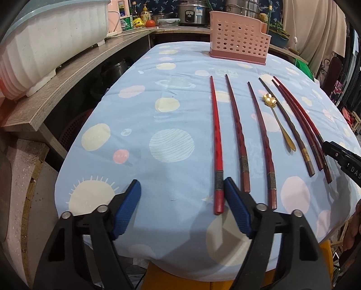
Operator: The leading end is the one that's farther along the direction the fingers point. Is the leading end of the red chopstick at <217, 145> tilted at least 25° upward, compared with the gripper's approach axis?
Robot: yes
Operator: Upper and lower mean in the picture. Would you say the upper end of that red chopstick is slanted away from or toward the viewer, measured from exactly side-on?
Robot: away from the viewer
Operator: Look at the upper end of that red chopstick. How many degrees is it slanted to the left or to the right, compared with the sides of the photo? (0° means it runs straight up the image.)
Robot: to the left by 3°
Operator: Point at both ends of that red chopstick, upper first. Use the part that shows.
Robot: <210, 76> and <218, 215>
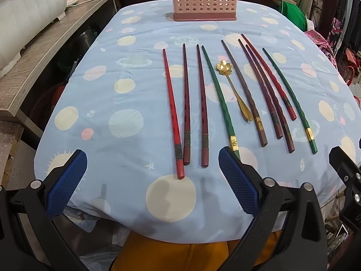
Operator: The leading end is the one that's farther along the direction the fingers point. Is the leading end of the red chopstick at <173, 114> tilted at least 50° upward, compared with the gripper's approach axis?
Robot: no
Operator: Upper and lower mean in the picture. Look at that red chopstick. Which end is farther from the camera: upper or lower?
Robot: the upper end
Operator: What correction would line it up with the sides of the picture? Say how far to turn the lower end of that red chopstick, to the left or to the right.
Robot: turn it to the left by 8°
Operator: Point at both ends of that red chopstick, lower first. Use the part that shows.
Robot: <181, 179> and <163, 49>
